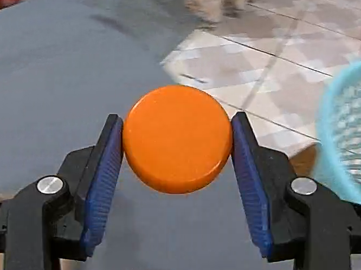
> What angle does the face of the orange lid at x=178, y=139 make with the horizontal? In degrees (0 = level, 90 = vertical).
12 deg
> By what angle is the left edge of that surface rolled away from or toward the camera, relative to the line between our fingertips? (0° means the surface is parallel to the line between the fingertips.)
1 deg away
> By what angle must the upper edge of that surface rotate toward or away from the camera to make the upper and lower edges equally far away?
Turn it 25 deg toward the camera
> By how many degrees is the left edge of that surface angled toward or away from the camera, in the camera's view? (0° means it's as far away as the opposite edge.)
0 deg
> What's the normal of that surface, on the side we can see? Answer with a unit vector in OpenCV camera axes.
x=0.01, y=-0.43, z=-0.90
